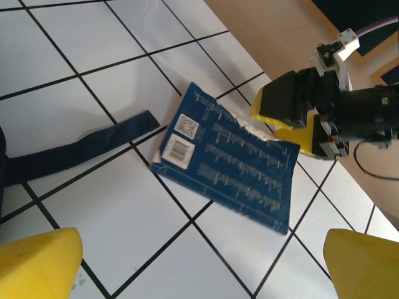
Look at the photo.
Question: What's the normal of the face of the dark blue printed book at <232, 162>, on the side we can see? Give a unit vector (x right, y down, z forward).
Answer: [0.44, -0.34, -0.83]

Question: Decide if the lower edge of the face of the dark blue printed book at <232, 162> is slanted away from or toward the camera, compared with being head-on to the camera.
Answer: Toward

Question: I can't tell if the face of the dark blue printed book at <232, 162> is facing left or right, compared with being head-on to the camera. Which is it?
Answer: Right

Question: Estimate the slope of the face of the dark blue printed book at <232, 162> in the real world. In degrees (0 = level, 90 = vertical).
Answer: 6°

